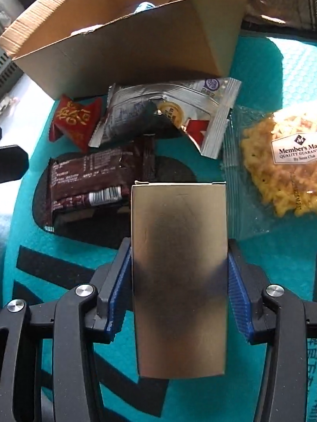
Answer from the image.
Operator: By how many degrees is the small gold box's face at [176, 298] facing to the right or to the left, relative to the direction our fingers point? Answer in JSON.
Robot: {"direction": "right", "degrees": 4}
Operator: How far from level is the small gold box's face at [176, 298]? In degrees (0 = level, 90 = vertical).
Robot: 18 degrees
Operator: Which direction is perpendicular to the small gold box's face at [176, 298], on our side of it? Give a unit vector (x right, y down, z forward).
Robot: x=-0.03, y=-0.14, z=-0.99
